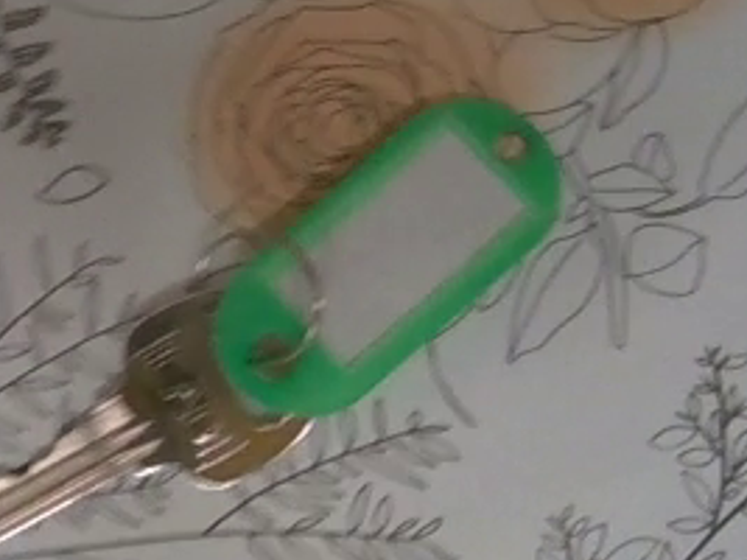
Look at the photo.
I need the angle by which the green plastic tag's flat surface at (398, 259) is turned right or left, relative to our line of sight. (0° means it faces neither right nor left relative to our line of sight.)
11 degrees right
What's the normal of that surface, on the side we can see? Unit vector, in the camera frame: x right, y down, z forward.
(0.18, -0.03, -0.98)
